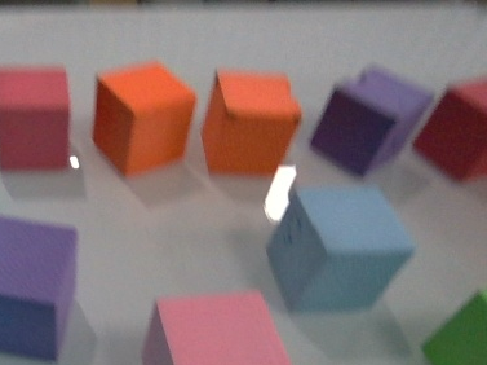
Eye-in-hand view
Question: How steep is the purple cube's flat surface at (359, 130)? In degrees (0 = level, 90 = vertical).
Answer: 86°

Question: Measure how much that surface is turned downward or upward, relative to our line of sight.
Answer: down by 14°

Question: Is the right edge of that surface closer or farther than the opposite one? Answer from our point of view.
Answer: closer

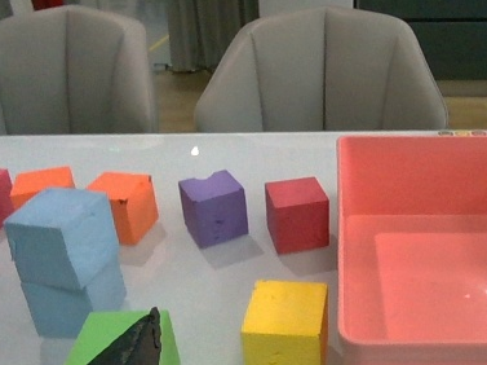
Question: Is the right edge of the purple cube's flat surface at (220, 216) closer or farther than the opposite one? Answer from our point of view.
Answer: farther

